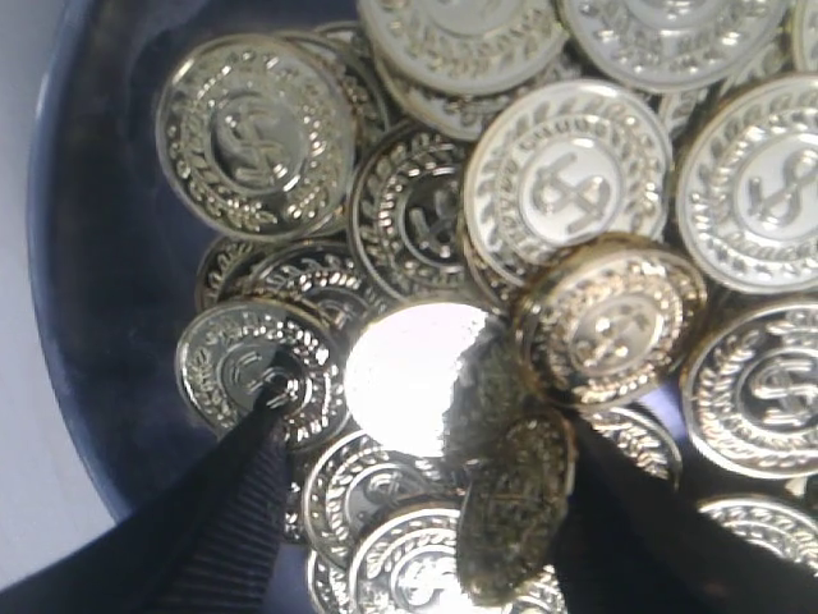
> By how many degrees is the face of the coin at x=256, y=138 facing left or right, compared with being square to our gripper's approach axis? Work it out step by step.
Normal (right, down, forward): [-0.10, 0.31, -0.95]
Fingers: [-0.01, -0.39, 0.92]
Result: 6 degrees left
